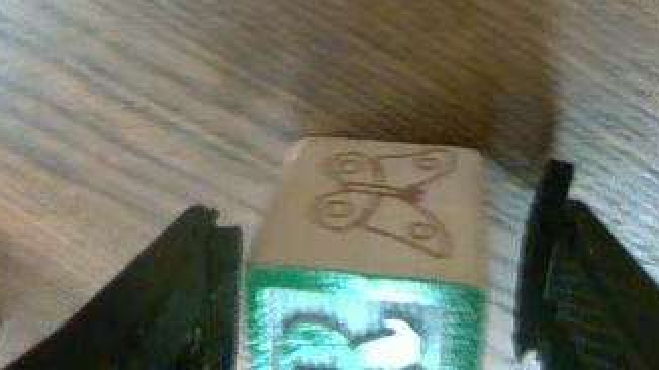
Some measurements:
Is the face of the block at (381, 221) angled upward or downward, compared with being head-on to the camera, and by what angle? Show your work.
Normal (right, down, forward): [-0.02, -0.76, -0.65]
Result: Up by 47°.
